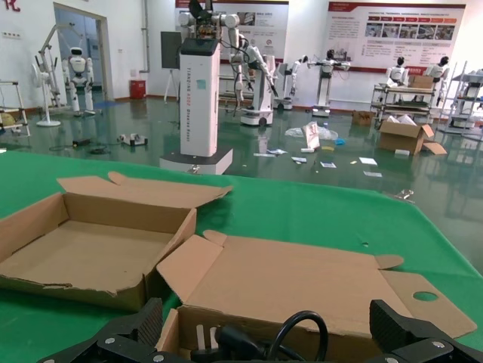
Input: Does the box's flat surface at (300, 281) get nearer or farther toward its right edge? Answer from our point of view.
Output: farther
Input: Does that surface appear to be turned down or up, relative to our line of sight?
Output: up
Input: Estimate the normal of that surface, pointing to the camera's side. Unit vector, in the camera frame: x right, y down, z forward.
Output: [0.07, -0.99, -0.14]
